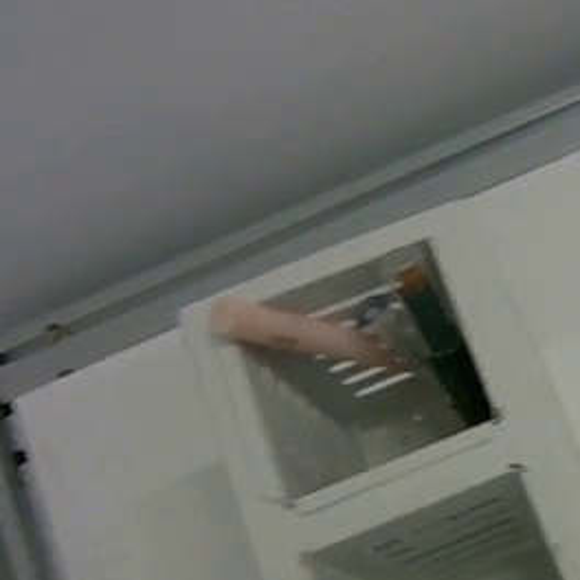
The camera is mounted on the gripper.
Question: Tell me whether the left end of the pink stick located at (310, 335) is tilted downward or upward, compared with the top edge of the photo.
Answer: up

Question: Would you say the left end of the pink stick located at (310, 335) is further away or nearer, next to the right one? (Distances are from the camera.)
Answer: nearer

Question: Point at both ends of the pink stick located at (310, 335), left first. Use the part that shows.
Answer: (209, 313) and (402, 355)

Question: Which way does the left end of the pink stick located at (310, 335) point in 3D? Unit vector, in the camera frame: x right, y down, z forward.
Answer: [-0.84, -0.19, -0.50]

